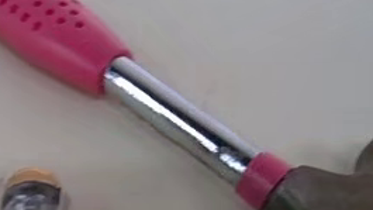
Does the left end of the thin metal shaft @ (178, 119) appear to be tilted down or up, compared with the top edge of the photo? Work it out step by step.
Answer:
Ends: left (108, 69); right (247, 168)
Result: Up.
